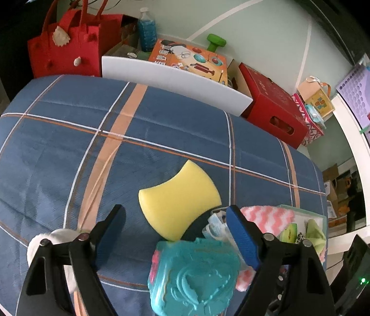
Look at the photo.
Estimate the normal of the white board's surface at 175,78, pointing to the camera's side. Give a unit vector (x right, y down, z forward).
(-0.01, 0.71, -0.70)

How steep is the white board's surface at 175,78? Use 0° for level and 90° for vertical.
75 deg

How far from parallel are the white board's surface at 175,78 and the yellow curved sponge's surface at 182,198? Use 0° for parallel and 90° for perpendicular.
73 deg

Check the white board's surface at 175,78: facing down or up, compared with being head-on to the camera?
down

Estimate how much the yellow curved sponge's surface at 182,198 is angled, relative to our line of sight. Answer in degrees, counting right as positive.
20

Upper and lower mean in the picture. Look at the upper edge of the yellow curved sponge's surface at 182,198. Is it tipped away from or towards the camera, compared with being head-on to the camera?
away

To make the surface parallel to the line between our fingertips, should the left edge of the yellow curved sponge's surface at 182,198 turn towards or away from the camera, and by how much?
turn it 16 deg away from the camera

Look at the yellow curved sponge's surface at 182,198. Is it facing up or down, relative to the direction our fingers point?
up

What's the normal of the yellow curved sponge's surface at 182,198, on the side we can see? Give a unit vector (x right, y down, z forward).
(0.35, -0.41, -0.84)

